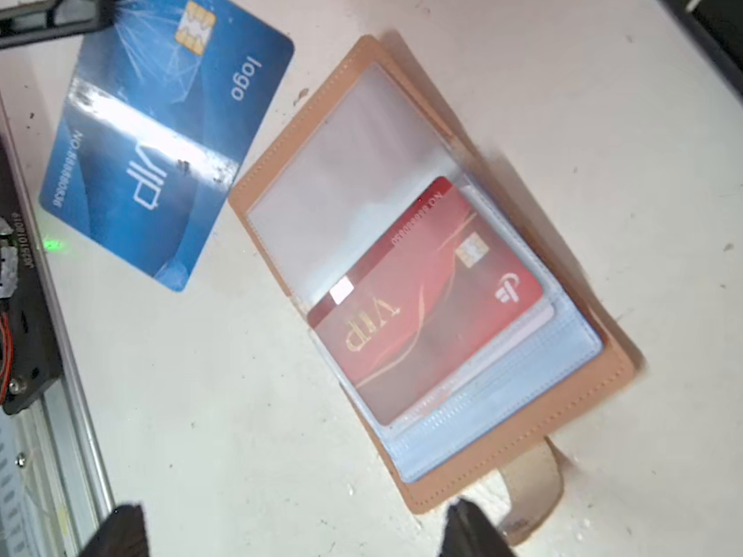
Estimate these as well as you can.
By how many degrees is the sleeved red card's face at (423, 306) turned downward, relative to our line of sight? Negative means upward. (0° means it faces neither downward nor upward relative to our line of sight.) 8
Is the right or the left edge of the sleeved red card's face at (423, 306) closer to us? The right edge
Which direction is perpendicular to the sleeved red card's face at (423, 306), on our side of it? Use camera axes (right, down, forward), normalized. x=-0.47, y=0.08, z=-0.88
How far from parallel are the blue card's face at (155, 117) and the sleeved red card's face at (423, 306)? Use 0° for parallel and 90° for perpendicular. 32°
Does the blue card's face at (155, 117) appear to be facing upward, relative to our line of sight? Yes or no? No
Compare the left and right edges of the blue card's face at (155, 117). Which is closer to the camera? The right edge
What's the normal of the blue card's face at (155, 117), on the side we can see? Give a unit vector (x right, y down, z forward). x=-0.11, y=0.49, z=-0.86
